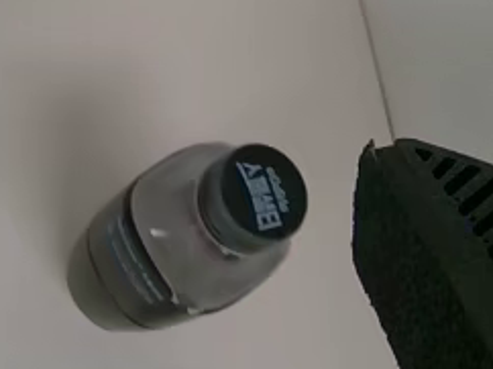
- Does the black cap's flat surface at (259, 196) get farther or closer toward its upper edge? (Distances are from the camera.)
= farther
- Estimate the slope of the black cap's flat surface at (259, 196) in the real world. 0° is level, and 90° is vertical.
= 1°
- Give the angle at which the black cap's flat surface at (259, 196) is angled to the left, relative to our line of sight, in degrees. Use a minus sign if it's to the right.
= -29
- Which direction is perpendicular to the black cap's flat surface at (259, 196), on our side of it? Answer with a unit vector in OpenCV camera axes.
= (0.45, -0.29, -0.84)
